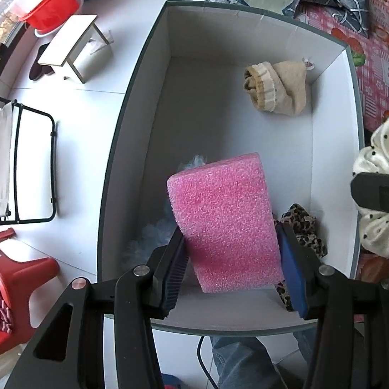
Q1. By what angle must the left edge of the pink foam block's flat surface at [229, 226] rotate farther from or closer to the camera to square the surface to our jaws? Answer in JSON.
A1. {"turn": "closer", "degrees": 3}

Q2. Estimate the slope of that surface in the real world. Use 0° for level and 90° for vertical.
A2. 21°.

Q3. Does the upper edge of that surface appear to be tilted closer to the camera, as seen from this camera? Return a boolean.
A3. True

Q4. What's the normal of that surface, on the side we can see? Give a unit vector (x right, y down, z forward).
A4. (-0.22, 0.25, -0.94)

